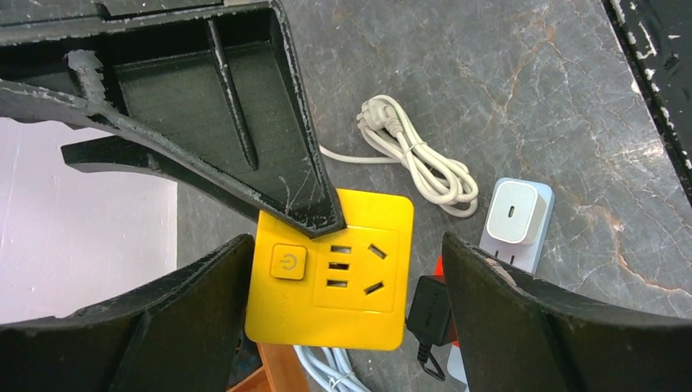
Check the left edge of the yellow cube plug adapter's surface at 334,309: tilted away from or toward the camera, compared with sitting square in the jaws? Toward the camera.
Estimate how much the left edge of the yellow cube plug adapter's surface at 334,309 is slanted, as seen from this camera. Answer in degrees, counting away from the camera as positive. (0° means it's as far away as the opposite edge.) -7
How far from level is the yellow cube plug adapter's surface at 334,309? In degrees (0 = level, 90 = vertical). 47 deg.
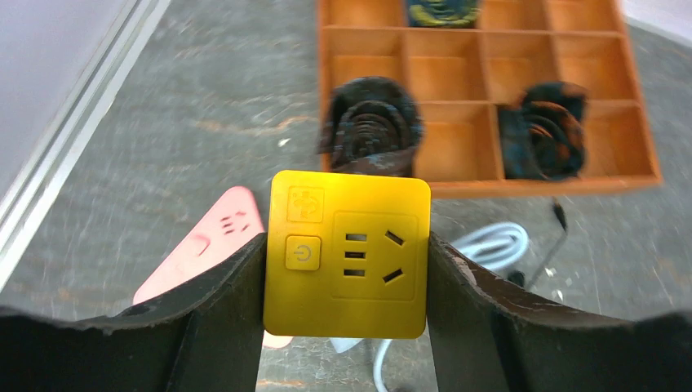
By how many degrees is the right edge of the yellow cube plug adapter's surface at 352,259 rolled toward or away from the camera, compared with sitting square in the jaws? Away from the camera by 3 deg.
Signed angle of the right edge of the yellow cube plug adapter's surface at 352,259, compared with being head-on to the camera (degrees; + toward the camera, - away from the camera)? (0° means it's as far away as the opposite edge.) -3
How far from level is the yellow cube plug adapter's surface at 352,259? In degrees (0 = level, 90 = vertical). 8 deg.
